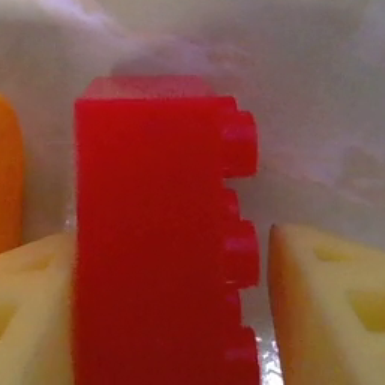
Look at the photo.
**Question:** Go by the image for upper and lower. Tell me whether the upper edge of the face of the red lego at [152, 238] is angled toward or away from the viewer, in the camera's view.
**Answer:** Toward the viewer.

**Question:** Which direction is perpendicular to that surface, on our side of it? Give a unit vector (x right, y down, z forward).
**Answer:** [0.03, 0.18, -0.98]

